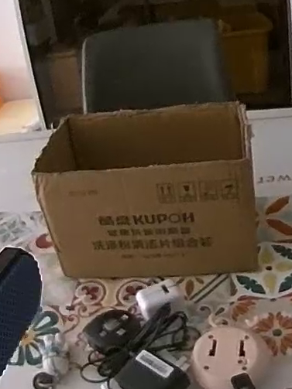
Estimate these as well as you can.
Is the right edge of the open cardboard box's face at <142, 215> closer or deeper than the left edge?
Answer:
Closer.
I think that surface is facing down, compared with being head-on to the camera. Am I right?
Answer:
Yep.
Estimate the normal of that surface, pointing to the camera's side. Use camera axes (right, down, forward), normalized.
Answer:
x=-0.16, y=0.57, z=-0.81
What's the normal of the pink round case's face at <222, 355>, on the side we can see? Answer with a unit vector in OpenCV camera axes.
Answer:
x=-0.24, y=-0.74, z=-0.62
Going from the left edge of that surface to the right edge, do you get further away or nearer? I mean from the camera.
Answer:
Nearer.
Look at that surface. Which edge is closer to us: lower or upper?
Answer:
Lower.
